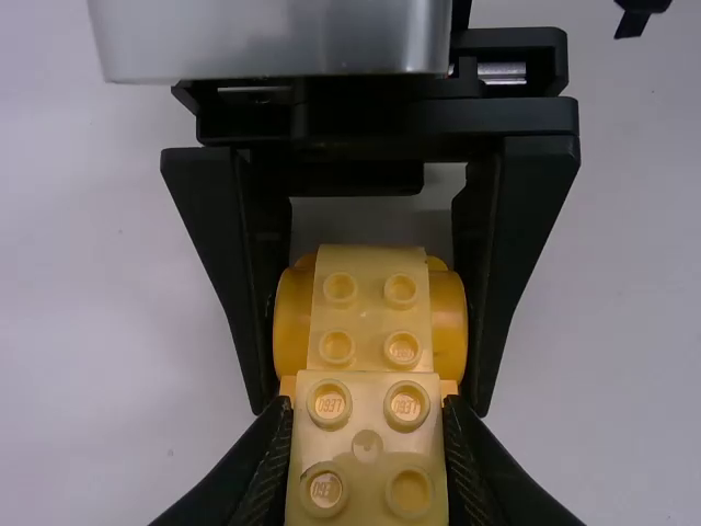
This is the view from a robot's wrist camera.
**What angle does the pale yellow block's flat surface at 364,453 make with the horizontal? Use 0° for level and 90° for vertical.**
2 deg

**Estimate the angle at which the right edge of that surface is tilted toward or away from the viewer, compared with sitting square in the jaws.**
1 deg away from the viewer

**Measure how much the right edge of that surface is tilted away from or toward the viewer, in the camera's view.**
1 deg away from the viewer

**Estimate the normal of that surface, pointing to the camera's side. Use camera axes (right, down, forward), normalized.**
[-0.01, -0.52, -0.86]

